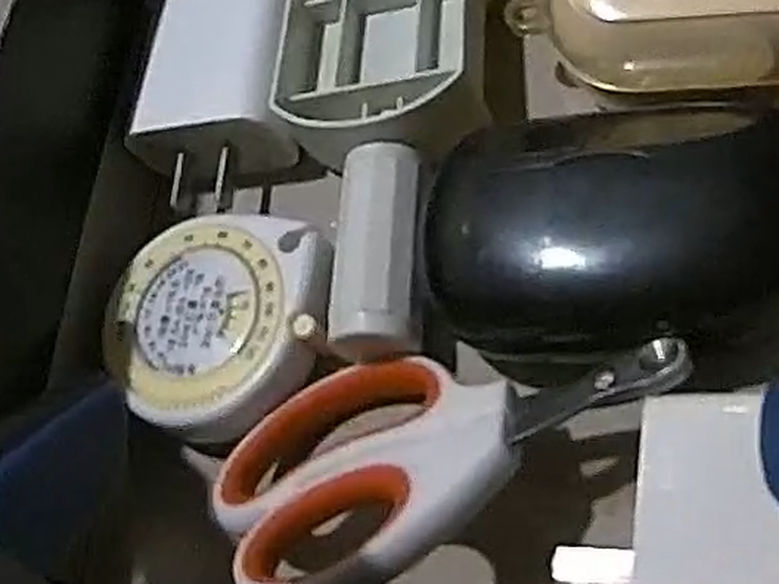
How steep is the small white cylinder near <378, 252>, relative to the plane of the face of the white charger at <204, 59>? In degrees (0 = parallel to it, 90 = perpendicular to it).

1 degree

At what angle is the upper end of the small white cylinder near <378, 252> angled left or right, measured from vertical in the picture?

4 degrees right

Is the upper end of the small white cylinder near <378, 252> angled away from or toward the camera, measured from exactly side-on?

away

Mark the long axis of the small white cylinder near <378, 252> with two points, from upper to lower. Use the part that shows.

<385, 141> and <372, 364>

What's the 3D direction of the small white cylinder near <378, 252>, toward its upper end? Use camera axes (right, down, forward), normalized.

x=0.05, y=-0.93, z=0.36

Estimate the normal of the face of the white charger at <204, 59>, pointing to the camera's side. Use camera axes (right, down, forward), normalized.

x=-0.35, y=-0.34, z=-0.87

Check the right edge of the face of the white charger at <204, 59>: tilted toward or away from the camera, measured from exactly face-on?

toward

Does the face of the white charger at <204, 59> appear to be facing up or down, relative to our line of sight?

up

